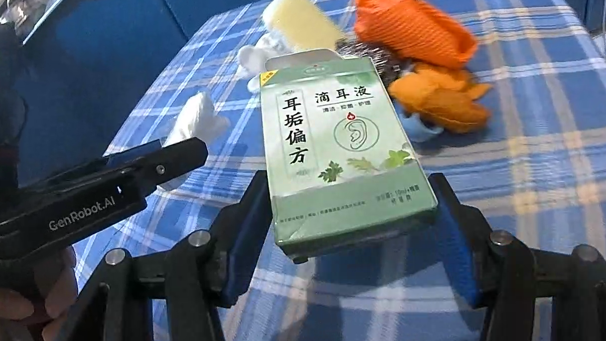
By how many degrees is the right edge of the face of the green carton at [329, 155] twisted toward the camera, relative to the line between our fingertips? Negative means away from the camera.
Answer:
1
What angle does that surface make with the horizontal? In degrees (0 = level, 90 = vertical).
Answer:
18 degrees.
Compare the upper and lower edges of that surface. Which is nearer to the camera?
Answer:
The lower edge.
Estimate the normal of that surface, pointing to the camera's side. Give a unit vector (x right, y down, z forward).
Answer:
x=-0.15, y=-0.48, z=-0.86
